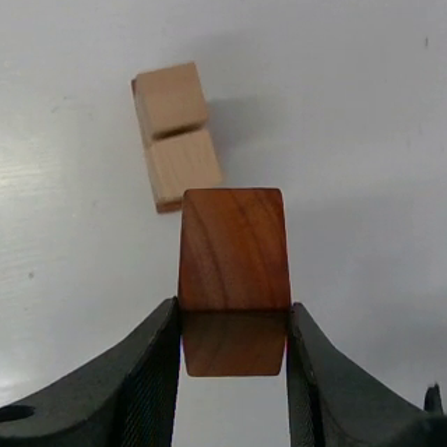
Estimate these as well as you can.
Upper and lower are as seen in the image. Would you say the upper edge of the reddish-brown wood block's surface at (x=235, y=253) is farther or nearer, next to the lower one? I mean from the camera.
farther
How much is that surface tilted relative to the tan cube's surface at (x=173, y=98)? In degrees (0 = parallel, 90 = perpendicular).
28 deg
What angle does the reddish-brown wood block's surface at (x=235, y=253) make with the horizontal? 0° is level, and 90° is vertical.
28 deg
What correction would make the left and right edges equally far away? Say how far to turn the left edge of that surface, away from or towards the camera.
turn it 2 deg away from the camera
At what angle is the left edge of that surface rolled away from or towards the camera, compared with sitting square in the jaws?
4 deg towards the camera
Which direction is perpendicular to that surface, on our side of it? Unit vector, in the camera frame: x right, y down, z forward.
[0.01, -0.41, -0.91]
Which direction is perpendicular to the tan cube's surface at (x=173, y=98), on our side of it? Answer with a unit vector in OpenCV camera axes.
[0.15, 0.04, -0.99]
